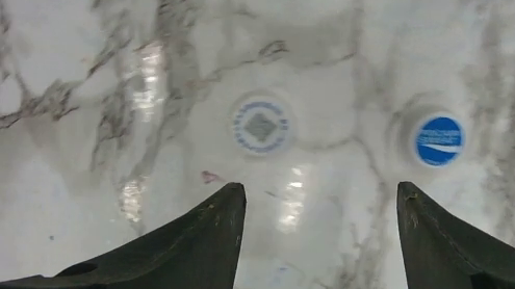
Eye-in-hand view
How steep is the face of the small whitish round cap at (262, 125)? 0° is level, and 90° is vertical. 0 degrees.
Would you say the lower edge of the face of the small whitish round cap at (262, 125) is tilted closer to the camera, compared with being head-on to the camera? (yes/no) No.
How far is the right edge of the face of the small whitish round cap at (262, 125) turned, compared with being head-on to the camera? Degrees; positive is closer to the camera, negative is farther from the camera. 2
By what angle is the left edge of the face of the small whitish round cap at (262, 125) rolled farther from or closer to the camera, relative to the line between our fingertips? 8 degrees closer.
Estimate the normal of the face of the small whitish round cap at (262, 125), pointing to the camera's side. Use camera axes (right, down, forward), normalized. x=-0.04, y=0.29, z=-0.96
